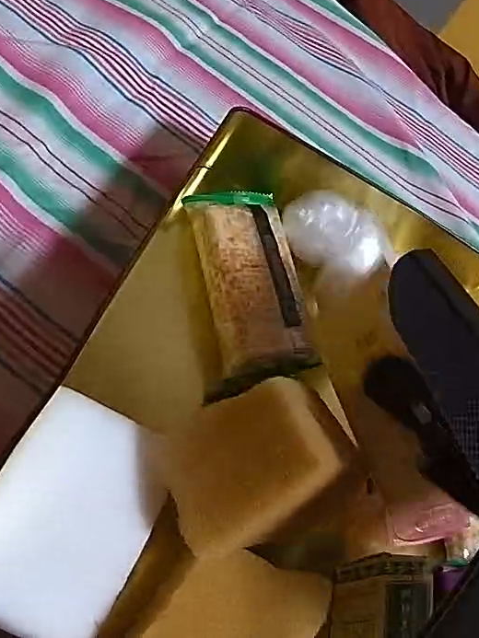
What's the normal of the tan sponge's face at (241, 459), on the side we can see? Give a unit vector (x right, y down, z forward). [-0.57, -0.22, -0.79]
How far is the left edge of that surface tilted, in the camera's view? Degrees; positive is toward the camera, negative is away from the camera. -34
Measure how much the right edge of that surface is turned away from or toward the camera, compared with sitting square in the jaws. 43 degrees toward the camera
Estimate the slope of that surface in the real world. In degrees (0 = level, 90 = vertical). 65 degrees
